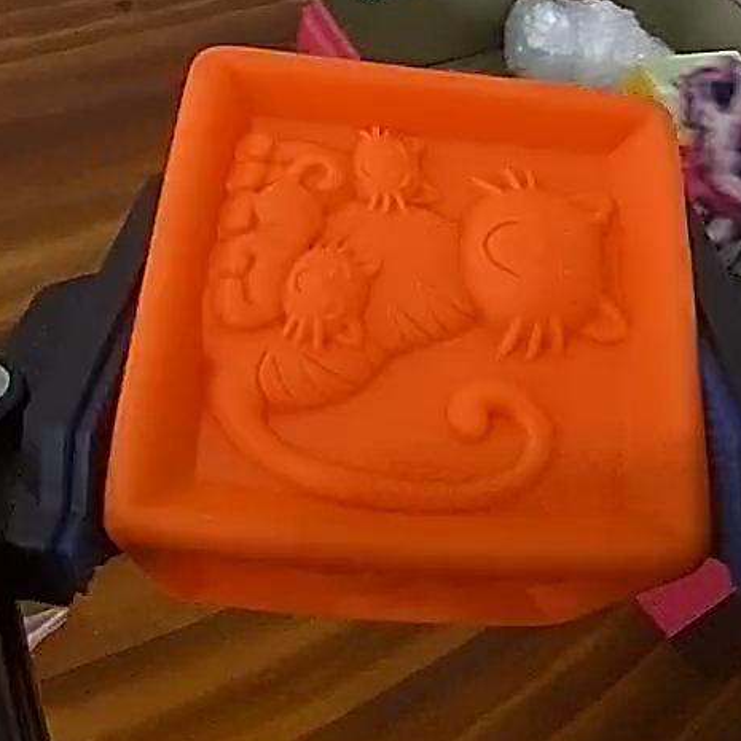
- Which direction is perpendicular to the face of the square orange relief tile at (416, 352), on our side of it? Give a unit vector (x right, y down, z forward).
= [0.05, -0.36, -0.93]
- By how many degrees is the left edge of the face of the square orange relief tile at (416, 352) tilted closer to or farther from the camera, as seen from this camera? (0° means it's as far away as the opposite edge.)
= 6° closer to the camera
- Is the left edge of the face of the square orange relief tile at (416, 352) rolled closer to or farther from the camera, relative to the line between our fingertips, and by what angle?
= 4° closer to the camera
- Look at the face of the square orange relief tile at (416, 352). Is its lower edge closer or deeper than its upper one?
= closer
